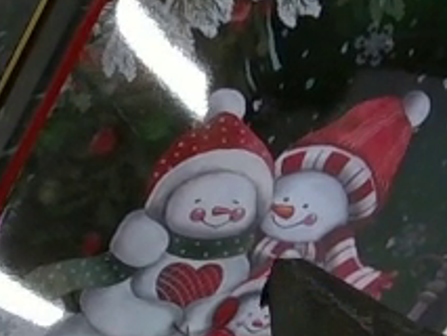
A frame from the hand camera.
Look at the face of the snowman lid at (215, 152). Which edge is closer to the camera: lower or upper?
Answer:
the upper edge
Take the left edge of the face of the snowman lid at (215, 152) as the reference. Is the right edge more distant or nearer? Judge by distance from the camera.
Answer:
more distant
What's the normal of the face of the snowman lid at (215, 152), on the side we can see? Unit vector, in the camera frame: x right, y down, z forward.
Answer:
[0.44, 0.51, -0.74]
